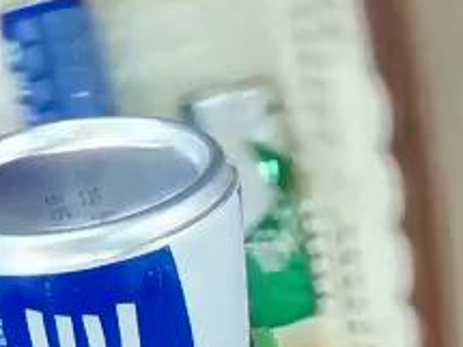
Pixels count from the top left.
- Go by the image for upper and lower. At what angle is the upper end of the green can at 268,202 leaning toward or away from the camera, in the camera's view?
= Toward the camera by 3°.
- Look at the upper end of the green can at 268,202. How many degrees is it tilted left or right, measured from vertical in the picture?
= Left by 12°.
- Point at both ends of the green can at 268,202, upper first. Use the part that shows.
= 241,81 and 292,324
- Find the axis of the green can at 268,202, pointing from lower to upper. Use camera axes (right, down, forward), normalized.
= [-0.22, -0.98, -0.01]
